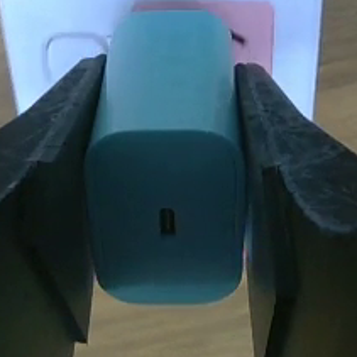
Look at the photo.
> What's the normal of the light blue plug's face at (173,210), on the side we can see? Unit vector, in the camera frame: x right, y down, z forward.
[-0.07, 0.61, -0.79]
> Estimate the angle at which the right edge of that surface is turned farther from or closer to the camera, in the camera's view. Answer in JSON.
{"direction": "closer", "degrees": 6}
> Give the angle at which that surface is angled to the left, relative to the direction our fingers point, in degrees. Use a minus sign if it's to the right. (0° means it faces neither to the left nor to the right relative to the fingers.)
3
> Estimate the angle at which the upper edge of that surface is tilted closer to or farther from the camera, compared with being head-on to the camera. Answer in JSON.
{"direction": "closer", "degrees": 40}
